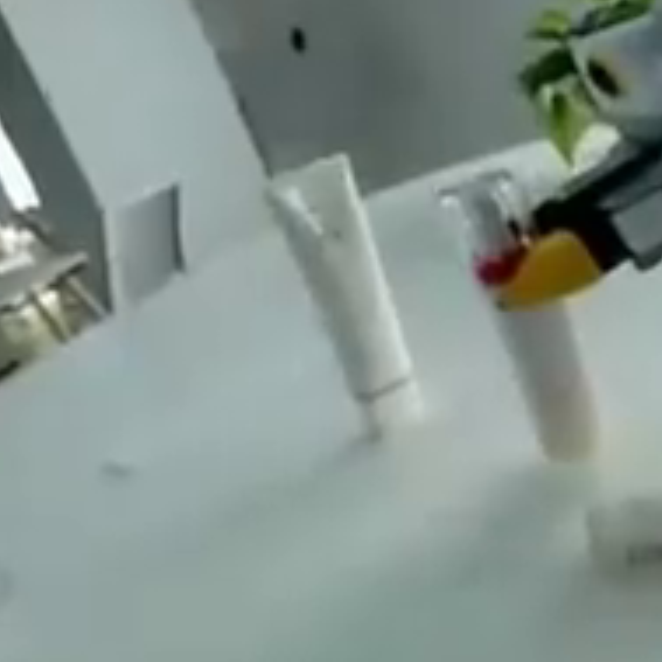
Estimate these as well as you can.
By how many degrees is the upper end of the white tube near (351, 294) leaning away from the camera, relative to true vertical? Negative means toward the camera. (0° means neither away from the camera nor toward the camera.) 2
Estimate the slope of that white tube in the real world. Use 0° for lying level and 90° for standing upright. 88°
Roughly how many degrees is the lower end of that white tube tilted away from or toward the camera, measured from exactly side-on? 14° away from the camera
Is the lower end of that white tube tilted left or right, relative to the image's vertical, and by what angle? 20° right
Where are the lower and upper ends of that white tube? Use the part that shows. (396, 426) and (302, 166)
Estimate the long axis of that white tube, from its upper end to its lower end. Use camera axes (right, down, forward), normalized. x=0.32, y=0.91, z=0.27
